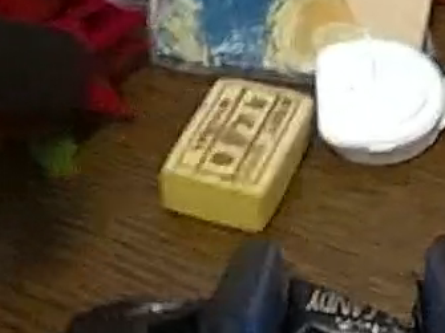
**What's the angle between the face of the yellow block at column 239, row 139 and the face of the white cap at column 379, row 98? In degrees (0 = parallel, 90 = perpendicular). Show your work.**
Normal (right, down, forward): x=-0.06, y=-0.71, z=-0.70
Other normal: x=-0.13, y=-0.54, z=-0.83
Result: 13 degrees.

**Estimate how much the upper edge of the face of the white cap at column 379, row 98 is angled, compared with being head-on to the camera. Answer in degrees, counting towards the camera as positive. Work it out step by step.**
Normal (right, down, forward): x=-0.13, y=-0.54, z=-0.83
Result: -37

